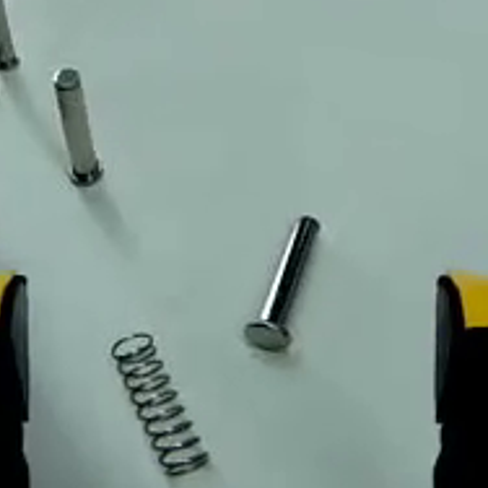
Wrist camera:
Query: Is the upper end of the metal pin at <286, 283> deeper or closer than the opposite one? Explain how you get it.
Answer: Ends: upper <308, 217>; lower <262, 349>
Axis, lower to upper (right, down, forward): x=0.30, y=-0.70, z=0.65
Result: deeper
